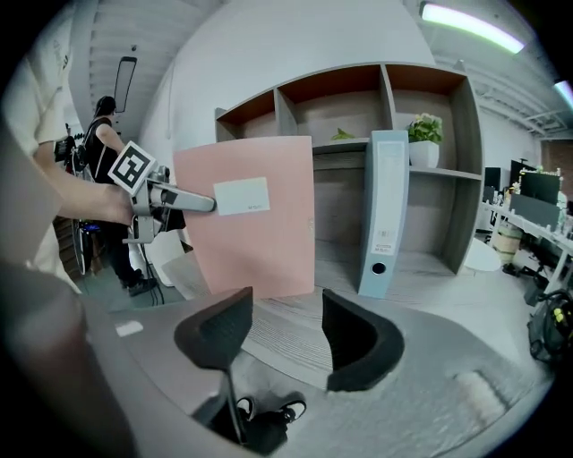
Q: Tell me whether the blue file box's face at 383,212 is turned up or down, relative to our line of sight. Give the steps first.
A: Normal (right, down, forward): [-0.49, 0.34, -0.80]
Result: Down
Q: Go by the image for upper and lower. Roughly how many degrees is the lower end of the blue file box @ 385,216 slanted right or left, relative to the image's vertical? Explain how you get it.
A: Ends: lower 366,296; upper 388,129
Result: 8 degrees left
